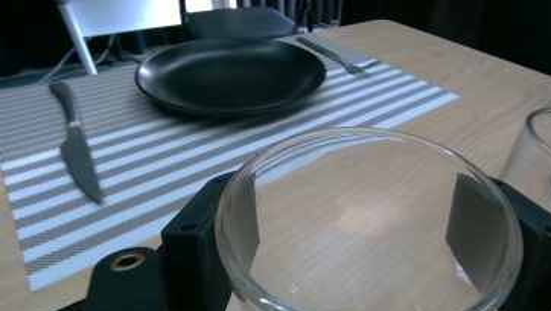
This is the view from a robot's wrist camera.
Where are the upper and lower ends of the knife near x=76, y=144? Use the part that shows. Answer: x=64, y=81 and x=88, y=204
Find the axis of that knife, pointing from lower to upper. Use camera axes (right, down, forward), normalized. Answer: (-0.46, -0.54, 0.71)
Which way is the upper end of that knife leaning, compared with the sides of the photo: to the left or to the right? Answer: To the left.
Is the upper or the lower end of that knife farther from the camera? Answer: The upper end.
